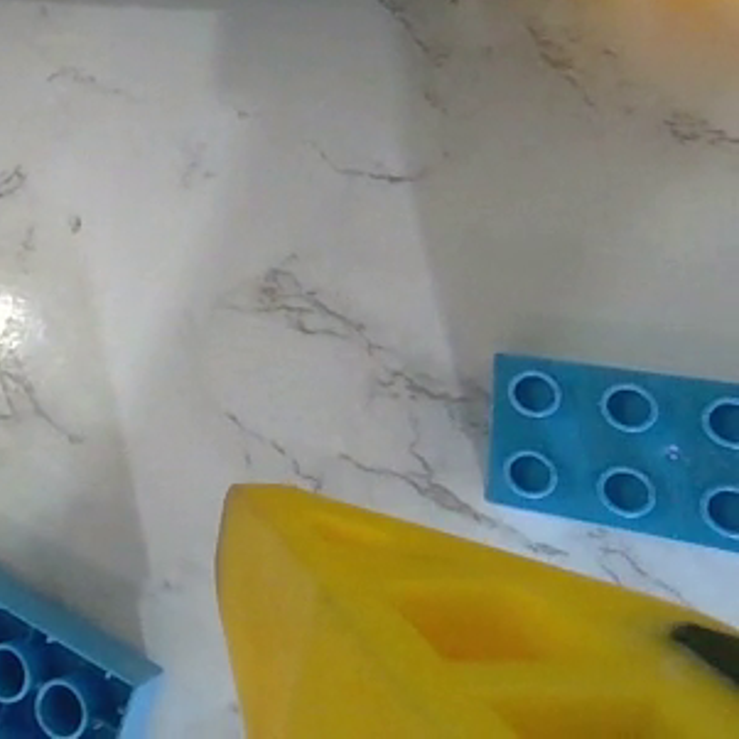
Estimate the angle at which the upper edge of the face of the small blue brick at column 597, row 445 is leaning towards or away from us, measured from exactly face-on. 0°
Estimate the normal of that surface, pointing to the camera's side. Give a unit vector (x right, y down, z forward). (-0.08, -0.06, -0.99)
